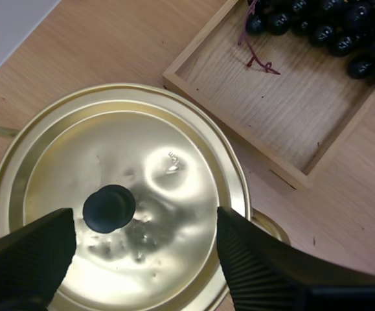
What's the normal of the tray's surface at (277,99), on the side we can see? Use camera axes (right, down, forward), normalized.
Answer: x=0.02, y=-0.12, z=-0.99
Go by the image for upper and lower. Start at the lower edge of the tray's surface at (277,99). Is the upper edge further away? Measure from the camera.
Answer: Yes.
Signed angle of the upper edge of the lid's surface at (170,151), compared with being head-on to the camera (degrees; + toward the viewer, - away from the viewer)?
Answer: -9
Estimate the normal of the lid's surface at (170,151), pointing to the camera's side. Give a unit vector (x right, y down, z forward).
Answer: x=0.01, y=-0.14, z=-0.99
